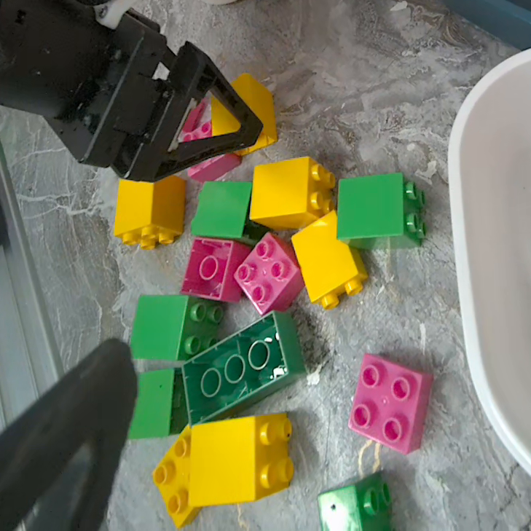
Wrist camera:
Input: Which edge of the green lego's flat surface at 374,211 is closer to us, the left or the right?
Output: right
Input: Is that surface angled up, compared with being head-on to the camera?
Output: yes
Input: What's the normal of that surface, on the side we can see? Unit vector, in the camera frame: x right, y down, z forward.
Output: (-0.55, -0.17, -0.81)
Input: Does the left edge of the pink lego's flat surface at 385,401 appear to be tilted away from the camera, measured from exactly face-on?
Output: yes
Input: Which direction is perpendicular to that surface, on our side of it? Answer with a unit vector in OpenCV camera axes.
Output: (-0.54, -0.18, -0.82)
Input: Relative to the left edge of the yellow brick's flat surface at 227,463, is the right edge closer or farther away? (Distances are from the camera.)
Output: closer
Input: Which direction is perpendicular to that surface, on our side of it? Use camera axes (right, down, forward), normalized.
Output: (-0.55, -0.17, -0.82)
